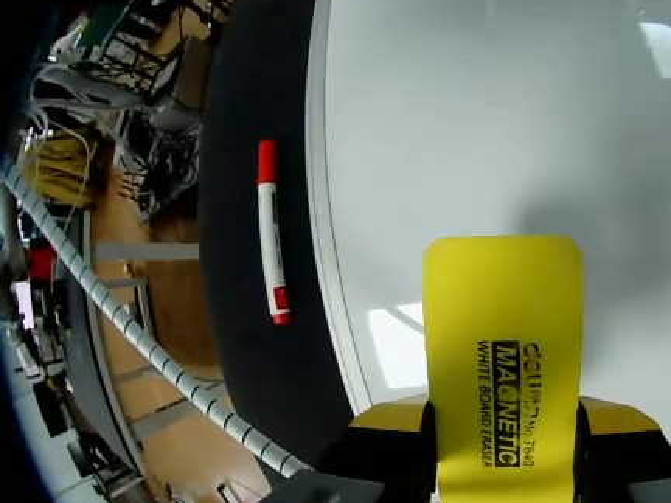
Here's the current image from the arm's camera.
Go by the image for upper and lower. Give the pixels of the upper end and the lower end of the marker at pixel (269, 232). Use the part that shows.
(268, 138) and (282, 325)
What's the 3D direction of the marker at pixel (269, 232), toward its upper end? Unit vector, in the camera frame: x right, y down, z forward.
[-0.14, -0.99, 0.10]
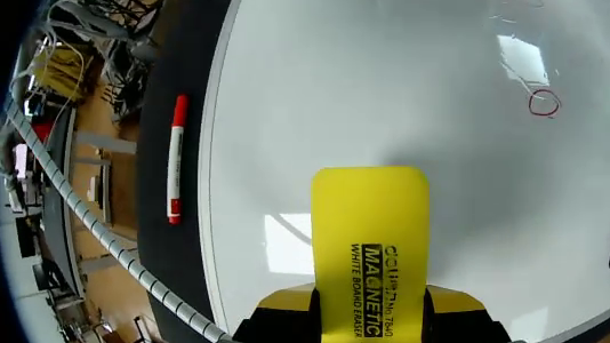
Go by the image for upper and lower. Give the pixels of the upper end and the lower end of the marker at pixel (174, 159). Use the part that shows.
(183, 95) and (174, 223)
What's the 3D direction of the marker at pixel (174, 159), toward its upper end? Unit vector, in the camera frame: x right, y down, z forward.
[0.01, -1.00, 0.08]
